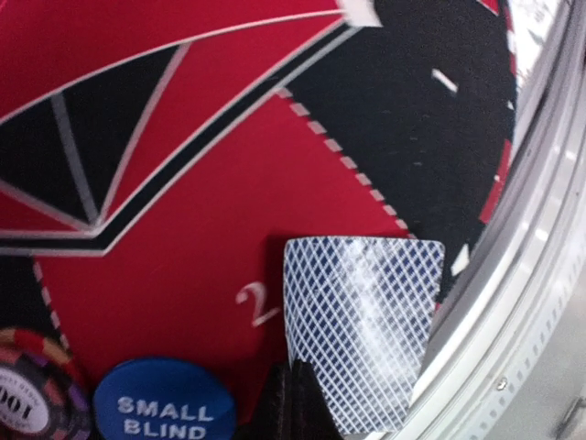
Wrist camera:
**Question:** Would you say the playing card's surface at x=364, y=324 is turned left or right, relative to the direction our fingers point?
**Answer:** right

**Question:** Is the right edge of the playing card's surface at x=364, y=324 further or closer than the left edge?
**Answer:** further

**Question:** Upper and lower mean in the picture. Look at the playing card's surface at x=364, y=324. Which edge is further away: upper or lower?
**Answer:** the lower edge

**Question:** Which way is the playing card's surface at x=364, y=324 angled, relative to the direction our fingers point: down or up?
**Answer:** up

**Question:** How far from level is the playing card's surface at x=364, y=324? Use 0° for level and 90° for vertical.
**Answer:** 9°

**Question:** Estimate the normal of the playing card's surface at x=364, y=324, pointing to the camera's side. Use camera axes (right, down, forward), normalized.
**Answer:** x=0.19, y=0.08, z=-0.98

